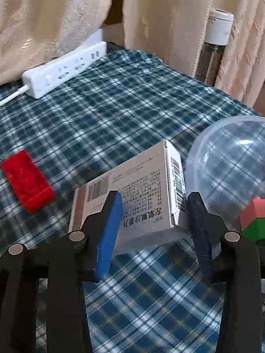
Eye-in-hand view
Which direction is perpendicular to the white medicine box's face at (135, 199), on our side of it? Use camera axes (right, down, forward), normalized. x=-0.68, y=-0.46, z=-0.58
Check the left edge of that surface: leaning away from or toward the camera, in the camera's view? Away.
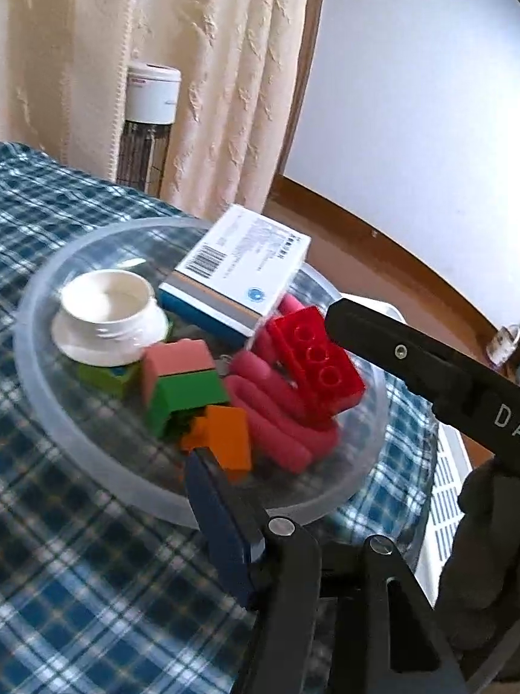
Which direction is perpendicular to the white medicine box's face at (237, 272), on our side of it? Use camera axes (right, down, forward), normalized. x=0.20, y=-0.51, z=-0.84
